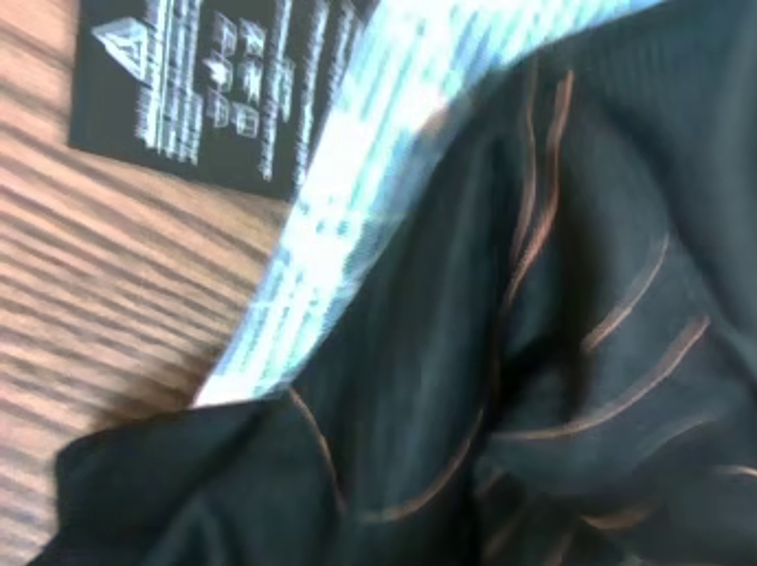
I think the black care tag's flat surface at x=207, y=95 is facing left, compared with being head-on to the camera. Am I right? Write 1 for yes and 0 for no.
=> 1
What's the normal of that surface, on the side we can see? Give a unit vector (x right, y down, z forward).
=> x=-0.19, y=0.10, z=-0.98
